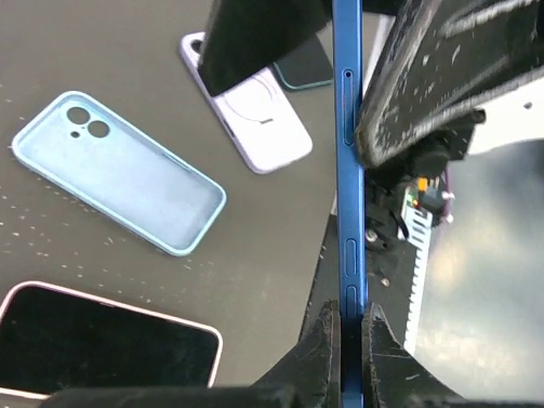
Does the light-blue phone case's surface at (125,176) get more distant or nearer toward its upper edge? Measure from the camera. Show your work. Normal (right, down, forward): x=0.33, y=-0.36, z=-0.87
Result: more distant
